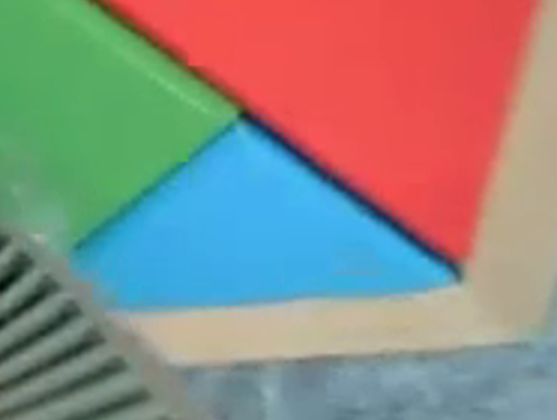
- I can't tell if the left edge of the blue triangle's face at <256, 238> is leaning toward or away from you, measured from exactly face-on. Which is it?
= Toward
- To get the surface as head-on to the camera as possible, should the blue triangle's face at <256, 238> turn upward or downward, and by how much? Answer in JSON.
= {"turn": "up", "degrees": 45}
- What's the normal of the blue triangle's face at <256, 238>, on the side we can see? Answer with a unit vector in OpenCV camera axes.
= [0.28, 0.67, -0.69]
